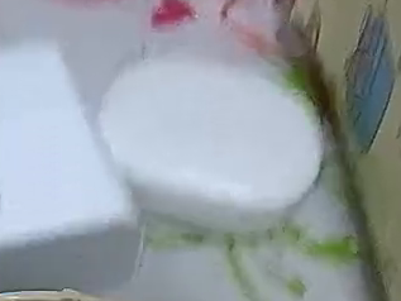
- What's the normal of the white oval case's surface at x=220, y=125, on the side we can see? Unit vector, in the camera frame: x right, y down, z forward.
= [0.19, -0.64, -0.75]
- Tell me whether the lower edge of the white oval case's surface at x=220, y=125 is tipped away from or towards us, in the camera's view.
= Towards us.
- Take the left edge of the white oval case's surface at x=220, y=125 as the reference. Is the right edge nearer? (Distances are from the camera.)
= No.
